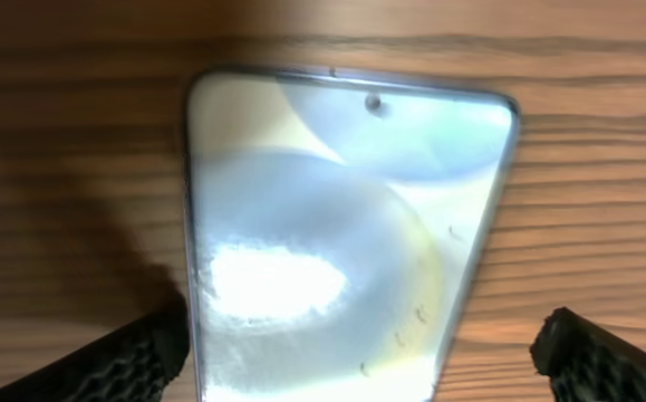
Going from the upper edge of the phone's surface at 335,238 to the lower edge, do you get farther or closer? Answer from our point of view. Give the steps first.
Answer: Normal (right, down, forward): [0.20, 0.42, -0.89]
Result: farther
